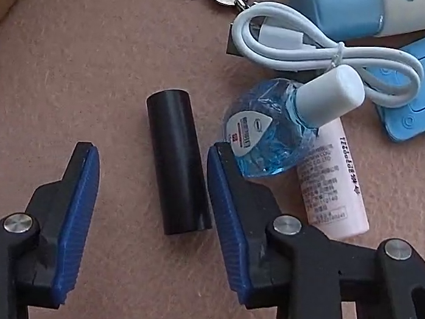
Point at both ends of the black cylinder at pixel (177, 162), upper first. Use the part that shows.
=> (165, 89) and (188, 233)
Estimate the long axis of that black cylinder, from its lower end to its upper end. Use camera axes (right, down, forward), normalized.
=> x=-0.19, y=-0.97, z=0.17
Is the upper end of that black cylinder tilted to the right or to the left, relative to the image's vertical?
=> left
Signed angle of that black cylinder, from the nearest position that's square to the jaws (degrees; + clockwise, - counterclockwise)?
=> -11
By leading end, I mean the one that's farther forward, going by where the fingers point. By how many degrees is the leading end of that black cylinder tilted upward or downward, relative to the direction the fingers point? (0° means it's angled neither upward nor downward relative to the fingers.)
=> 48° up
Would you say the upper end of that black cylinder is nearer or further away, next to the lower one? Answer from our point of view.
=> further away
